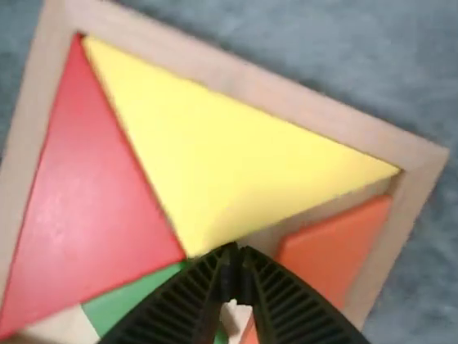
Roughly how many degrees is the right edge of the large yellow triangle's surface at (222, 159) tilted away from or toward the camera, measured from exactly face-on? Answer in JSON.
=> {"direction": "toward", "degrees": 6}
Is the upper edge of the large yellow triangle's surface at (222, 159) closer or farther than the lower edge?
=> Closer.
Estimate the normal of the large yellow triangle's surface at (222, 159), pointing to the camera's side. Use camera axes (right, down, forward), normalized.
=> x=-0.09, y=0.18, z=-0.98
